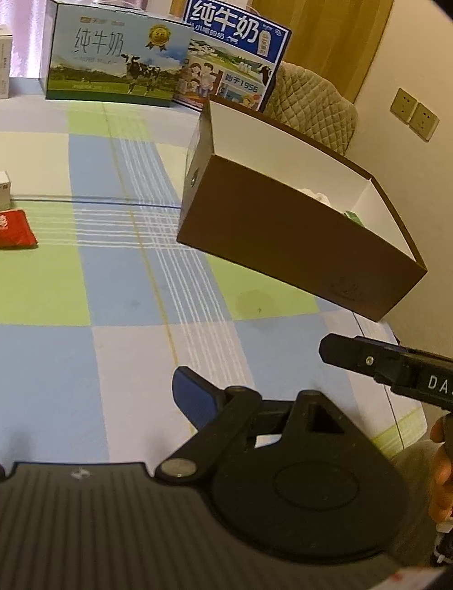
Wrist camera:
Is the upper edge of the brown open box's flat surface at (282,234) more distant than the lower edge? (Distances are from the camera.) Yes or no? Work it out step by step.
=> Normal (right, down, forward): [-0.02, 0.75, -0.66]
Result: No
